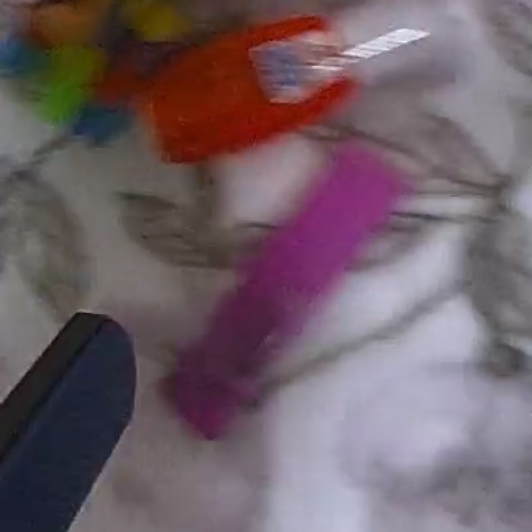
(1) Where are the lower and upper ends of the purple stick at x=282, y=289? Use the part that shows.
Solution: x=183, y=422 and x=383, y=155
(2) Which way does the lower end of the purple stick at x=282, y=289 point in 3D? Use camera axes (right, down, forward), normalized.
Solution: x=-0.60, y=0.80, z=0.05
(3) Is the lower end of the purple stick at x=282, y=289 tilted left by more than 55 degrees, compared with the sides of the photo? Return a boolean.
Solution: False
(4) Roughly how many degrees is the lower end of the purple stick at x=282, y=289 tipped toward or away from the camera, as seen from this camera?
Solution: Away by 4 degrees
